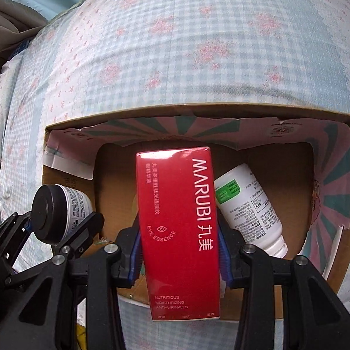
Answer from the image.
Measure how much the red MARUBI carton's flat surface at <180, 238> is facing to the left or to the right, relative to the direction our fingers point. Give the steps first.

Normal (right, down, forward): (-0.06, -0.16, -0.99)
Fingers: (0.02, -0.29, 0.96)
Result: to the left by 2 deg

